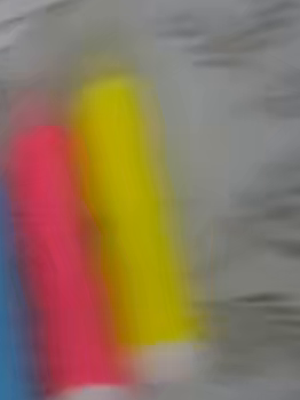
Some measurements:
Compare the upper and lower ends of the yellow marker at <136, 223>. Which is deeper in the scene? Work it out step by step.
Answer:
Ends: upper <103, 60>; lower <168, 381>
Axis, lower to upper (right, down, forward): (-0.22, -0.78, 0.58)
Result: Upper
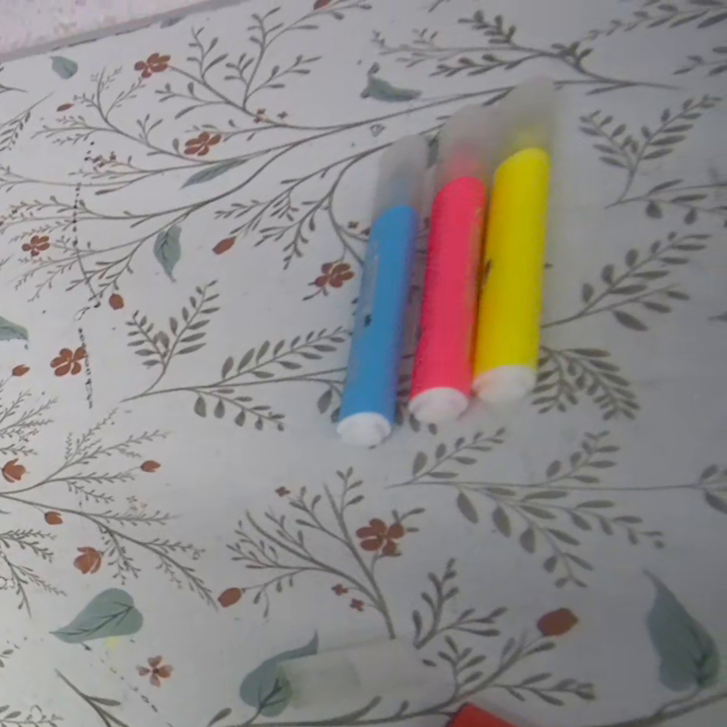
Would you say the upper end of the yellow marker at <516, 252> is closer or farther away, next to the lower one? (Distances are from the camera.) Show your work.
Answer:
Ends: upper <533, 81>; lower <501, 404>
Axis, lower to upper (right, down, forward): (0.06, -0.77, 0.64)
Result: Farther away
